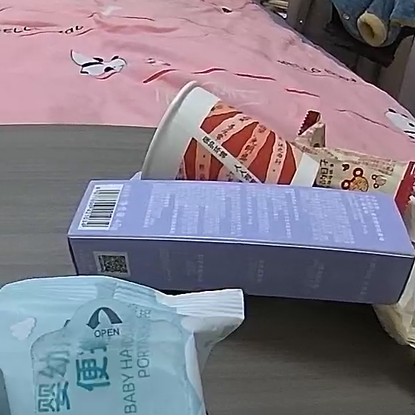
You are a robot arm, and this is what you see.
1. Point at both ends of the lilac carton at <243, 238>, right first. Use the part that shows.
<414, 257> and <68, 229>
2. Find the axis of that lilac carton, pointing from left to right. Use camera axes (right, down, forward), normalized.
(1.00, 0.05, -0.06)
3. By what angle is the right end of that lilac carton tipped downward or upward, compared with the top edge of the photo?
5° down
